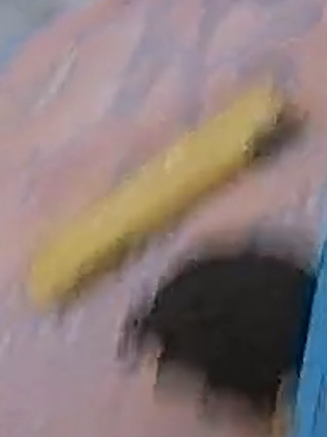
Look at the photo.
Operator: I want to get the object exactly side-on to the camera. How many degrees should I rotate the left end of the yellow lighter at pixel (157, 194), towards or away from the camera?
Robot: Turn it towards the camera by 8°
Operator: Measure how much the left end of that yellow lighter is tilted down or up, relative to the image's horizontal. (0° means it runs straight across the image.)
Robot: Down by 37°
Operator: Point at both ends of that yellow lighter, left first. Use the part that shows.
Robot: (29, 296) and (290, 99)
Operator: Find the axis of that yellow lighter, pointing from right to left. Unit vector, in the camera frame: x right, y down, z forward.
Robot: [-0.80, 0.58, 0.14]
